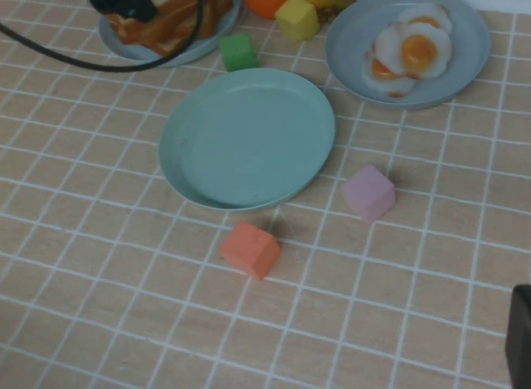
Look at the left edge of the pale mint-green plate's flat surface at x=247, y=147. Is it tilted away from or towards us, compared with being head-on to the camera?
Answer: Away from us
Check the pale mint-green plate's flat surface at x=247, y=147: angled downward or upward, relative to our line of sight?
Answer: Upward
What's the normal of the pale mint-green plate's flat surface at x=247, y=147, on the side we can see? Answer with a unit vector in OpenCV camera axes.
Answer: x=-0.27, y=-0.51, z=-0.81
